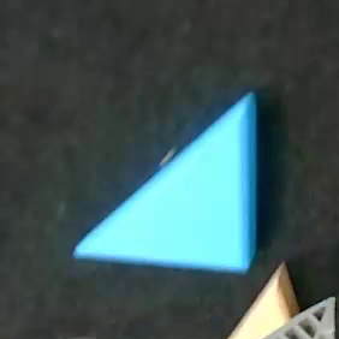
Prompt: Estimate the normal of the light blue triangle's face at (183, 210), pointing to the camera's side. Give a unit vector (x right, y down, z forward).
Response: x=-0.38, y=0.31, z=-0.87

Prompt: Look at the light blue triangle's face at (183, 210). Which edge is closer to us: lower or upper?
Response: Upper

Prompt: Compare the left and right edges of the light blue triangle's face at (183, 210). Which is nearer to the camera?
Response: Right

